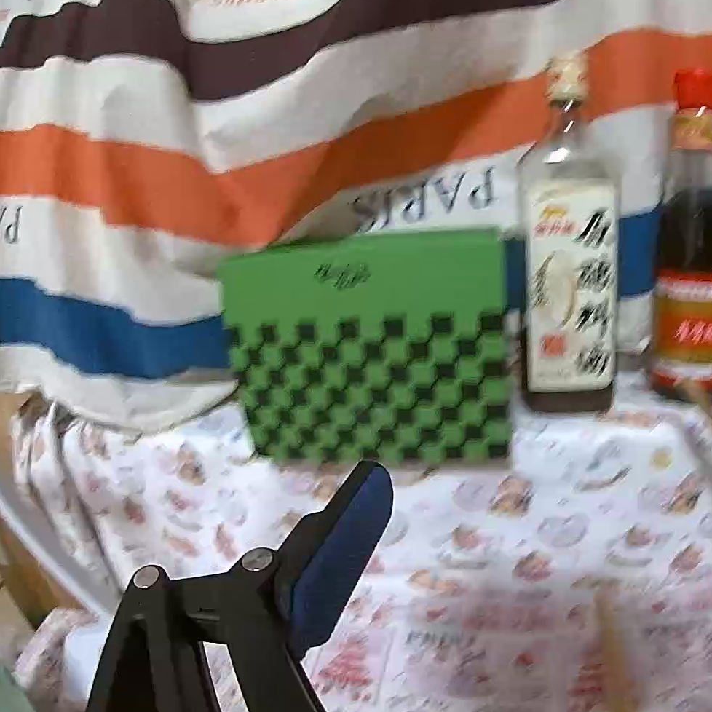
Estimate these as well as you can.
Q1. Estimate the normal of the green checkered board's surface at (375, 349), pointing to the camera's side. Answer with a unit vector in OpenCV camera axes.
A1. (-0.27, 0.33, -0.90)

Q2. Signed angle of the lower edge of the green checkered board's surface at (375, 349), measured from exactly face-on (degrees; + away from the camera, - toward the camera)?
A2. 19

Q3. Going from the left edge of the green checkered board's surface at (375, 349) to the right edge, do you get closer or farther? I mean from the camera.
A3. Closer.

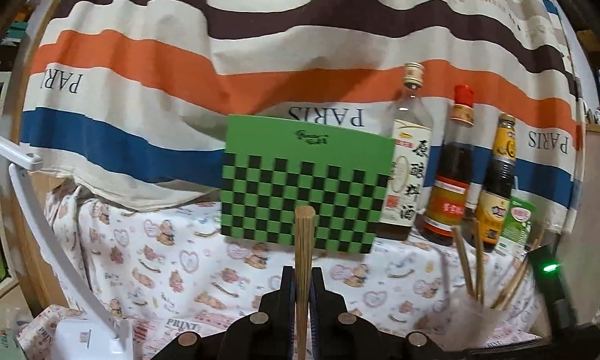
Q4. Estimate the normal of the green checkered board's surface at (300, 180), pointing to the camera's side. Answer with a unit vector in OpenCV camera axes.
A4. (0.00, 0.18, -0.98)

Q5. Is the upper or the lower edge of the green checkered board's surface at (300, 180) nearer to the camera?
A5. The upper edge.

